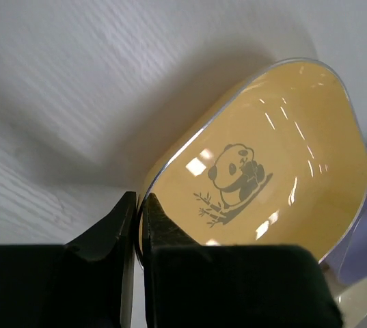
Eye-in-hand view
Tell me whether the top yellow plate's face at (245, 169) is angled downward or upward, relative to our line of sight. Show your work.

Normal (right, down, forward): (0.45, 0.38, -0.81)
Result: down

